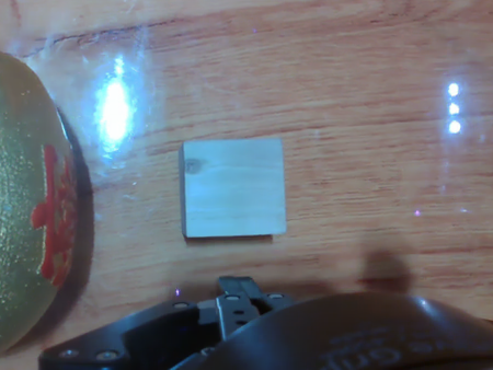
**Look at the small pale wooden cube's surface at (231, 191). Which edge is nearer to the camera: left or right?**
Left

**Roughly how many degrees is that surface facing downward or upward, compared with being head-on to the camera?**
Up by 1 degree

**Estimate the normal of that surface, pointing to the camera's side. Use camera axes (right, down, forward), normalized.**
(0.19, -0.03, -0.98)

